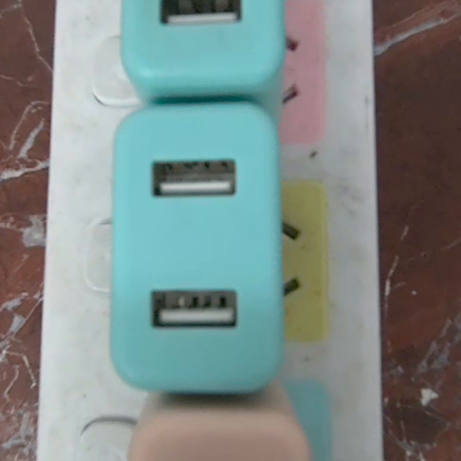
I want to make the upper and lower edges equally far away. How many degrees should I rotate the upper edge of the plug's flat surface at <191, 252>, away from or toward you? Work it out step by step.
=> Normal (right, down, forward): x=-0.04, y=-0.08, z=-1.00
Result: turn it toward me by 2 degrees
